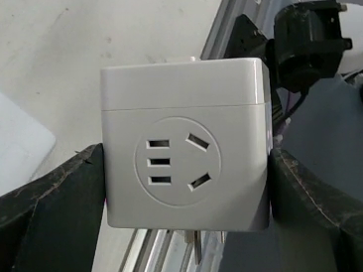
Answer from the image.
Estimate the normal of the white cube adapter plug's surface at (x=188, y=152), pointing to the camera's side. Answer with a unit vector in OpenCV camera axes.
[-0.26, 0.09, -0.96]
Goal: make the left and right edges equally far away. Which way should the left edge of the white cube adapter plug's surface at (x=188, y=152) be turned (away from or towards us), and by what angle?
Turn it 14° towards us
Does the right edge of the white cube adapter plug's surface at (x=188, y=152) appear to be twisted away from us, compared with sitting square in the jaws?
No
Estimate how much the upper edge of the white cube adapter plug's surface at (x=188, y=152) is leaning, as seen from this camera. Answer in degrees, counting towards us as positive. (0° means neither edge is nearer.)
8
